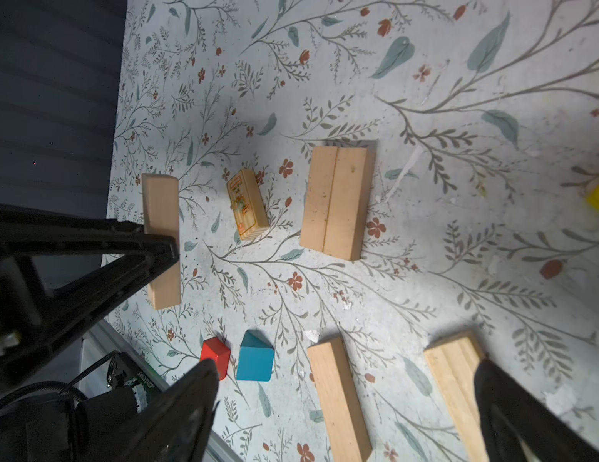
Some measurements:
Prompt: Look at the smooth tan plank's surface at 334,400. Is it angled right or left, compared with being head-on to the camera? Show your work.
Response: Normal (right, down, forward): (-0.67, -0.02, -0.74)
Result: left

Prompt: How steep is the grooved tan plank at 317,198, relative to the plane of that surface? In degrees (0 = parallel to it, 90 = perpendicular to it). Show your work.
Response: Ends: upper 324,144; lower 311,250
Axis, lower to upper (right, down, forward): (0.12, -0.99, -0.07)
Other normal: (-0.67, -0.02, -0.74)
Result: 0°

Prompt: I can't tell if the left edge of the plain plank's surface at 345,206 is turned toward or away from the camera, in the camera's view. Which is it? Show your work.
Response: Normal (right, down, forward): (-0.67, -0.03, -0.74)
Result: away from the camera

